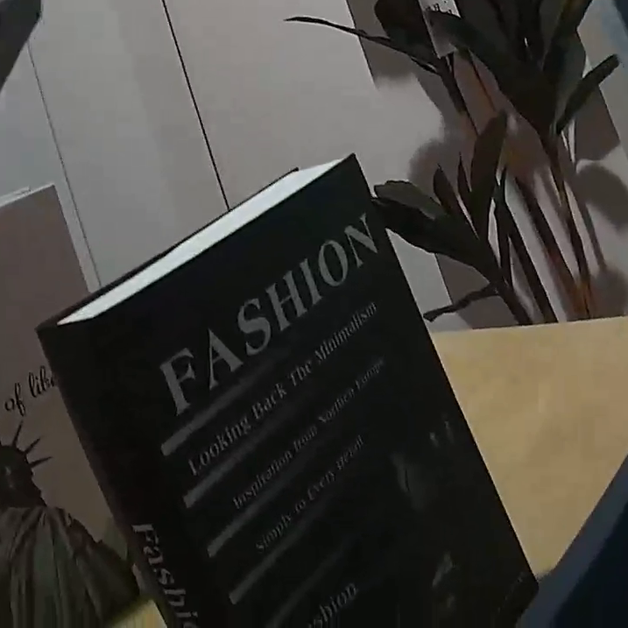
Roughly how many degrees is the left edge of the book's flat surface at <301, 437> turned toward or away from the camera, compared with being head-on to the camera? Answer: toward by 47°
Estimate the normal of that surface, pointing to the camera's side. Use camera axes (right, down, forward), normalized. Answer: (0.74, -0.12, -0.66)
